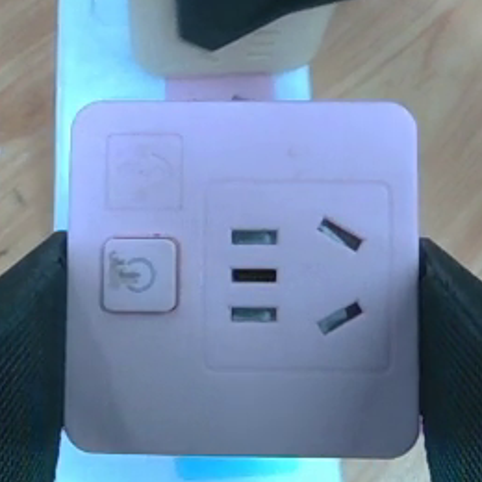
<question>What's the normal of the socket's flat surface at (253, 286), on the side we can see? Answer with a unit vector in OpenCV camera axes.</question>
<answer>x=-0.01, y=-0.15, z=-0.99</answer>
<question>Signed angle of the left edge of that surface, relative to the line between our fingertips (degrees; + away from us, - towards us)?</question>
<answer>0</answer>
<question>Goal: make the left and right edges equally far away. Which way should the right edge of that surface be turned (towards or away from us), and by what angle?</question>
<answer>0 deg.</answer>
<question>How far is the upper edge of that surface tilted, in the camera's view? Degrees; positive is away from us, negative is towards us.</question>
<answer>5</answer>
